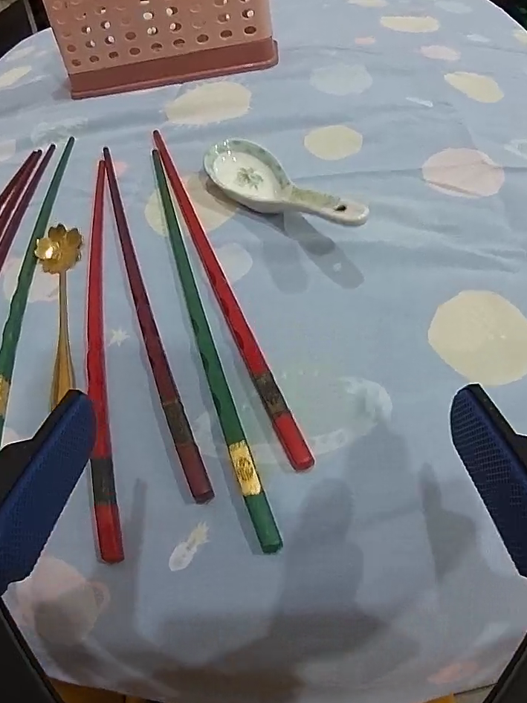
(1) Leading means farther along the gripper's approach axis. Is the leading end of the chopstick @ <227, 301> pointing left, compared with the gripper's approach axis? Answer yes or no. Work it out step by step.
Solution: Ends: upper <154, 131>; lower <306, 469>
Axis, lower to upper (right, down, forward): x=-0.37, y=-0.78, z=0.51
Fingers: x=0.02, y=-0.42, z=0.91
Result: yes
